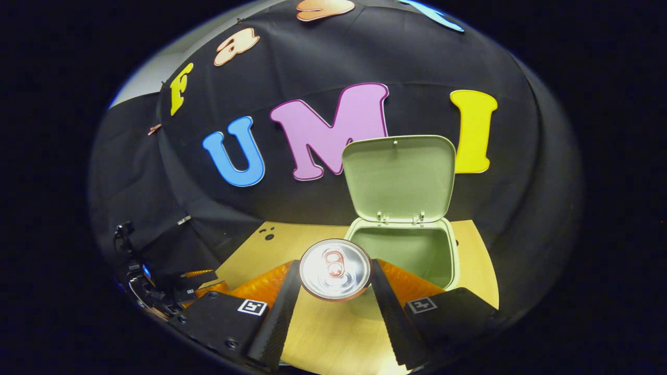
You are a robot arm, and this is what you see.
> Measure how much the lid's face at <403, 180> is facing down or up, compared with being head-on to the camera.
27 degrees down
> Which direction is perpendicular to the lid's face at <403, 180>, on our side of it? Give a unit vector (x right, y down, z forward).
[-0.38, 0.50, -0.78]
